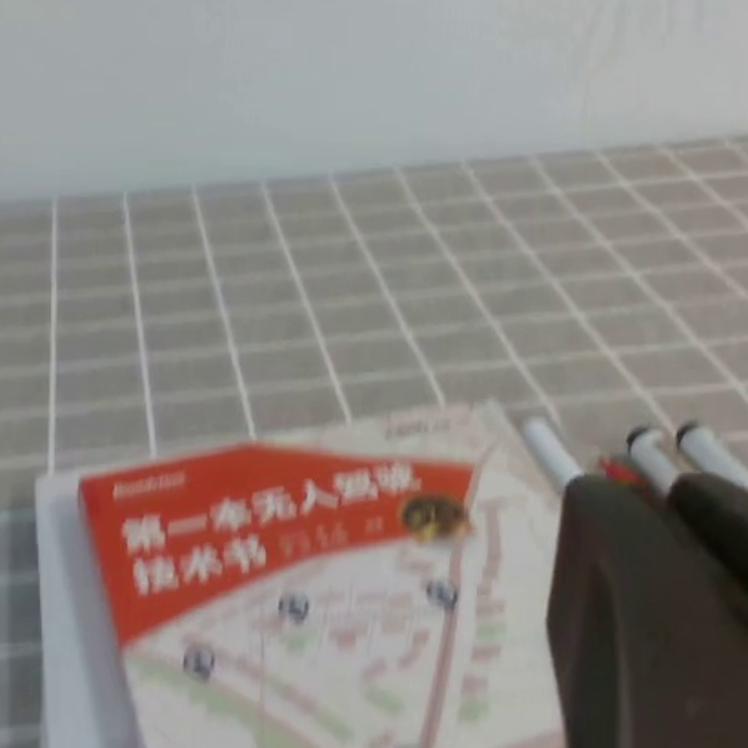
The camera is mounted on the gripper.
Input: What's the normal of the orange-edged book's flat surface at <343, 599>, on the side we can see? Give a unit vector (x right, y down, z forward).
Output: x=0.01, y=-0.82, z=-0.57
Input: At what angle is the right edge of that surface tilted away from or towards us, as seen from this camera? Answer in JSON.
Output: {"direction": "none", "degrees": 0}
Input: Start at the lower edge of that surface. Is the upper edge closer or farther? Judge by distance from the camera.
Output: Farther
